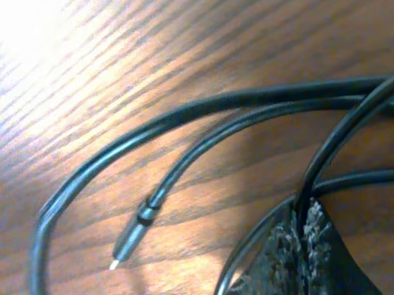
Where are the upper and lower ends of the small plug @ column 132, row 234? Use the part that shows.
column 152, row 204 and column 110, row 269
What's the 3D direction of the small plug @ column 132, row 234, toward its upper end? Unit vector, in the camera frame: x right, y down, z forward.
(0.47, -0.75, -0.47)
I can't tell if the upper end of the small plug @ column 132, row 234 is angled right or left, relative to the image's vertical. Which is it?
right
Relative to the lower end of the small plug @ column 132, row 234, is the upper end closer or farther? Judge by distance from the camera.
closer
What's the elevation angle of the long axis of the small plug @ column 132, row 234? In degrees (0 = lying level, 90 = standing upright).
1 degree
